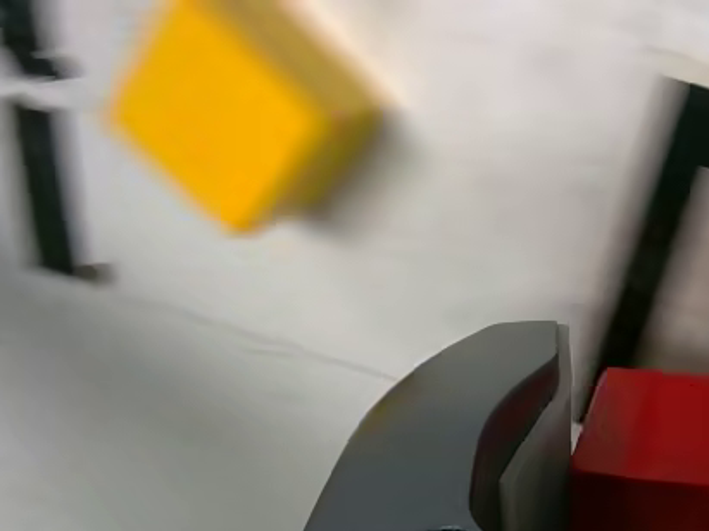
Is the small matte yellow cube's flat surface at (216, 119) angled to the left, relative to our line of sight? Yep.
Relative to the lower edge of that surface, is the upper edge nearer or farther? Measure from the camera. Nearer.
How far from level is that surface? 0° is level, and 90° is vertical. 1 deg.
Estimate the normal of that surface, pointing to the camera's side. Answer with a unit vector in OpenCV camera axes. (-0.41, 0.29, -0.87)
